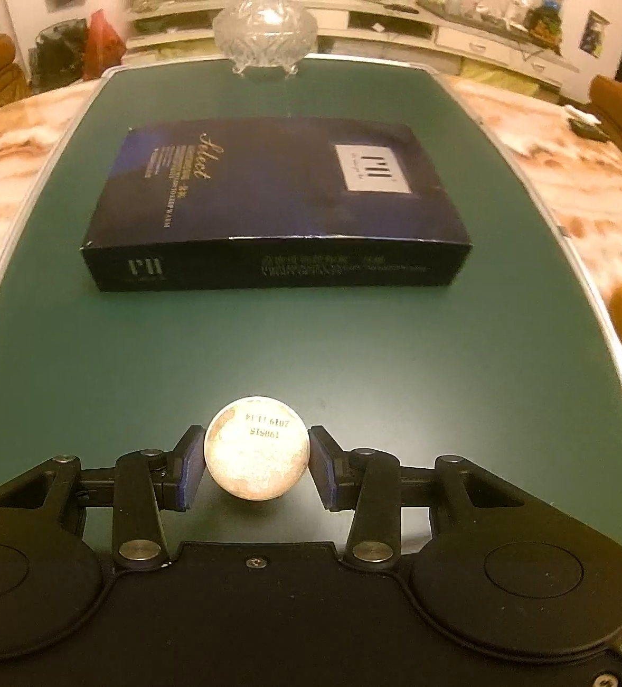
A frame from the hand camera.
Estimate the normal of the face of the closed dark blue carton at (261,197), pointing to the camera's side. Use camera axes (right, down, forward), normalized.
(0.10, -0.49, -0.87)
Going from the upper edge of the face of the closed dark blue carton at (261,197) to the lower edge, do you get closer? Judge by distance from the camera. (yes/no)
yes
